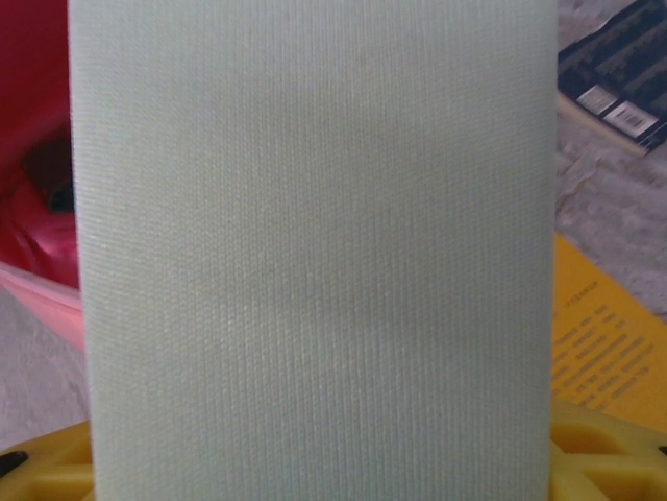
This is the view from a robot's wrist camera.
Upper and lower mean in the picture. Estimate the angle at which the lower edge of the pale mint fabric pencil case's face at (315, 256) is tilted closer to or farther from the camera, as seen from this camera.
farther by 3 degrees
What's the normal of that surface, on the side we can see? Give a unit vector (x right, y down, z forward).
(0.03, 0.04, -1.00)
